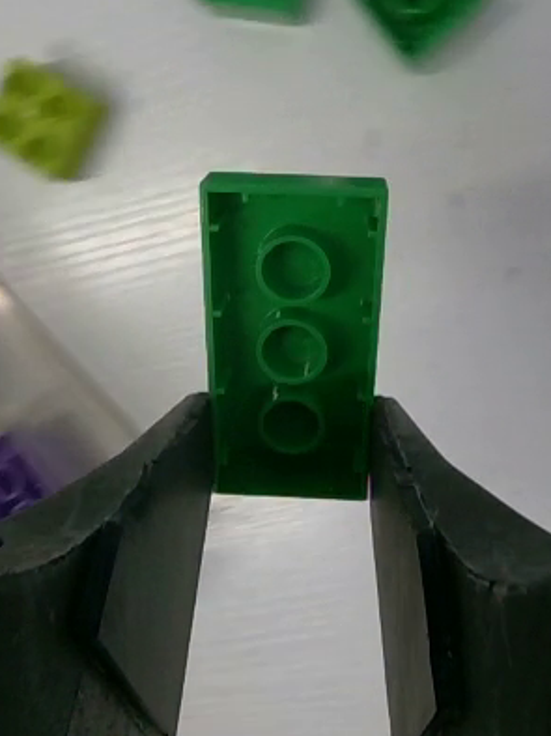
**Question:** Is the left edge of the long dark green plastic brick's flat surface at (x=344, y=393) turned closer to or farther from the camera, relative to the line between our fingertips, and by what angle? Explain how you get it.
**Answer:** Normal (right, down, forward): x=-0.09, y=0.45, z=-0.89
Line between the fingertips: x=1.00, y=0.00, z=-0.07
Result: 1° farther

